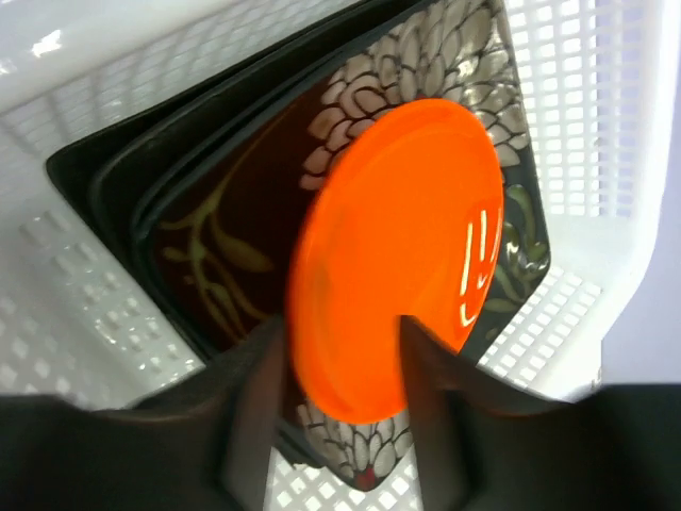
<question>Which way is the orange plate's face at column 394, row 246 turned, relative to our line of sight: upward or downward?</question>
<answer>Down</answer>
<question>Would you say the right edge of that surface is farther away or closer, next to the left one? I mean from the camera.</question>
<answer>Farther away</answer>
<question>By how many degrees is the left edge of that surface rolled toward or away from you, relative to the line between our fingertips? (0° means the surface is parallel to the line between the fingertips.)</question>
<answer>39° toward</answer>
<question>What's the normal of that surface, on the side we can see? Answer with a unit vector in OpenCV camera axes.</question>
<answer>[0.62, 0.23, -0.75]</answer>
